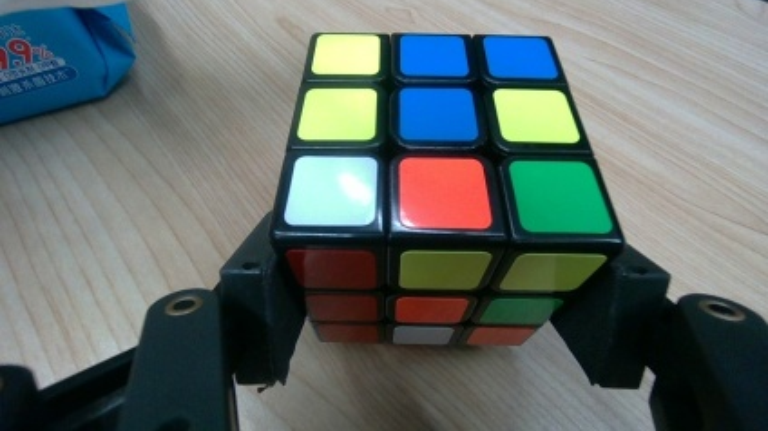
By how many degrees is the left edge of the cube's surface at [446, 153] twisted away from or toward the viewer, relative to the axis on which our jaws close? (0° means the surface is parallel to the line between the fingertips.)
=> 0°.
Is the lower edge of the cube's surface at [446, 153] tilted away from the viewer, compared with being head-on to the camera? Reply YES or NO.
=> NO
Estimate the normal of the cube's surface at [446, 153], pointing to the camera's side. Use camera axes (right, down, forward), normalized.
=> (0.01, -0.51, -0.86)
